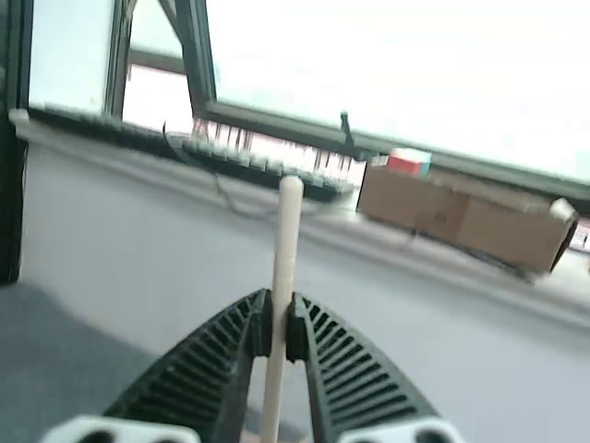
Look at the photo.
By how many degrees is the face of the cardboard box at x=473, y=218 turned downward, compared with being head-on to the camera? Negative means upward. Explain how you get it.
Normal (right, down, forward): x=-0.52, y=0.23, z=-0.82
Result: 13
